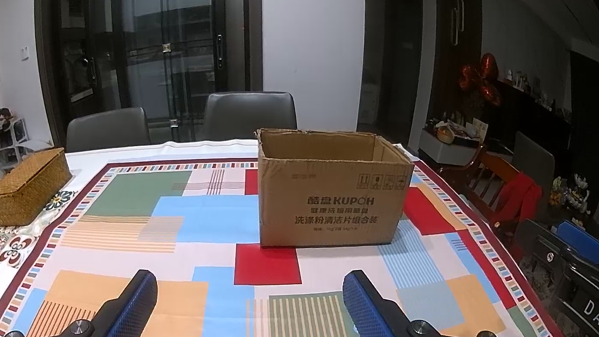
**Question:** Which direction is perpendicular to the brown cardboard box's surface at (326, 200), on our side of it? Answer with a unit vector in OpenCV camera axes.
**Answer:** [0.13, 0.42, -0.90]

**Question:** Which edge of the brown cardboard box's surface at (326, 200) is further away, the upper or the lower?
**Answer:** the lower edge

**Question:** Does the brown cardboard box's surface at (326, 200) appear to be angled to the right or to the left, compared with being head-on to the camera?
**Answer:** to the right

